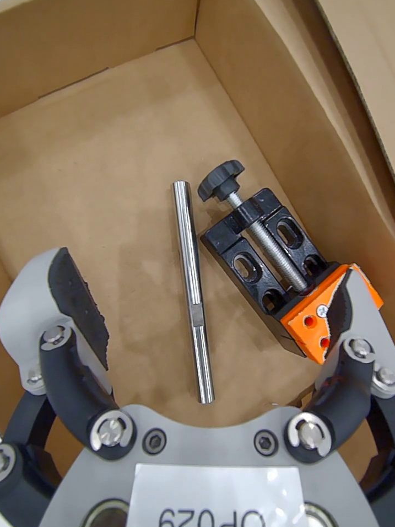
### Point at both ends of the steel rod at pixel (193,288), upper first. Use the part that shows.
(180,180) and (208,404)

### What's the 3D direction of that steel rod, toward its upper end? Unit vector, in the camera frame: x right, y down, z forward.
x=-0.13, y=-0.99, z=0.05

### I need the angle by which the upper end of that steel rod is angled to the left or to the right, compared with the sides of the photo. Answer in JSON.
{"direction": "left", "degrees": 7}

